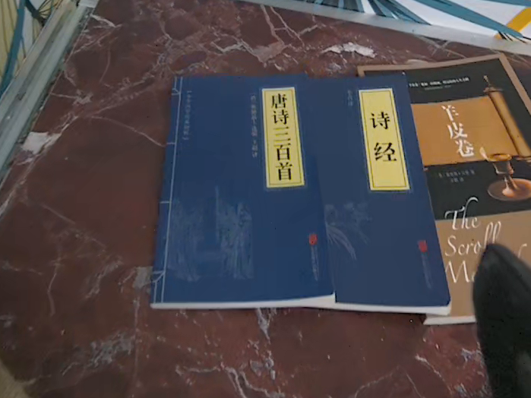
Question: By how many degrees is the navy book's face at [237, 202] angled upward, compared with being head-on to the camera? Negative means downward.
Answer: 26

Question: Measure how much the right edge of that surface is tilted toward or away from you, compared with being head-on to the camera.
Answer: 4 degrees toward me

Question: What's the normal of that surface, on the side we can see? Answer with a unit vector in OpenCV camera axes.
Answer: (-0.03, -0.44, -0.90)

